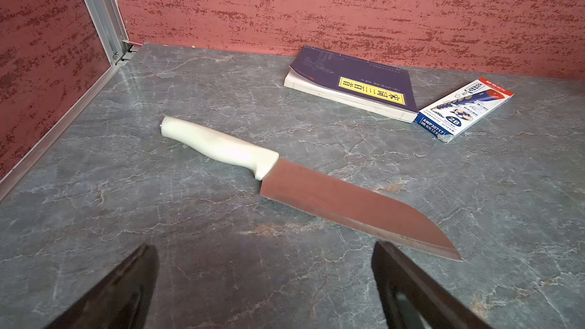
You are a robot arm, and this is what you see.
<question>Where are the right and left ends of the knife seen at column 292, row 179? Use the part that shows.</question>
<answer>column 462, row 254 and column 161, row 122</answer>
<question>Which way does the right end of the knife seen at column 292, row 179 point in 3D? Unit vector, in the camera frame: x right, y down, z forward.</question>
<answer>(0.93, 0.36, 0.03)</answer>
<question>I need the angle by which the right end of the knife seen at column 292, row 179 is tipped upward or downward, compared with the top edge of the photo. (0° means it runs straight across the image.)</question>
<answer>24° down.</answer>
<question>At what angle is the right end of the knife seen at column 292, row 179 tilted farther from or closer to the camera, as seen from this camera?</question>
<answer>4° farther.</answer>
